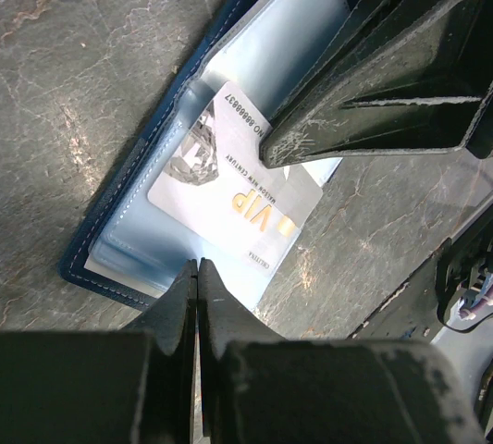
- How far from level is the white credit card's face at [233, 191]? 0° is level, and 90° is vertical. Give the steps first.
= Normal (right, down, forward): [0.63, 0.30, -0.71]
Up: [0.67, 0.26, -0.70]
Result: 3 degrees.
